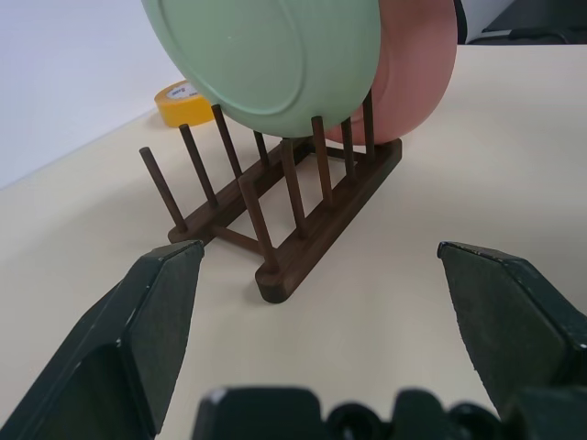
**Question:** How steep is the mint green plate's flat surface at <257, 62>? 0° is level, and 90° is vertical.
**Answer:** 87°

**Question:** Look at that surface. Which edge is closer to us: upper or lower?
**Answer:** upper

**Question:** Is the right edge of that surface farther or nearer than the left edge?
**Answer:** nearer

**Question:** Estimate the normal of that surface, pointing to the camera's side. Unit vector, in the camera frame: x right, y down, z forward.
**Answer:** [-0.60, 0.62, -0.51]

